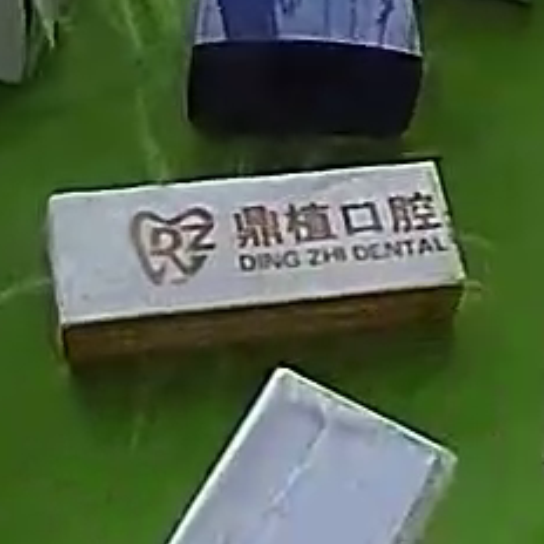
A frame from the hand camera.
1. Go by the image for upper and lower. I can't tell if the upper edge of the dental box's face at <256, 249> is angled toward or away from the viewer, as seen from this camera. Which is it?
away
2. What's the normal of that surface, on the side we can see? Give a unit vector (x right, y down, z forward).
[0.06, -0.57, -0.82]
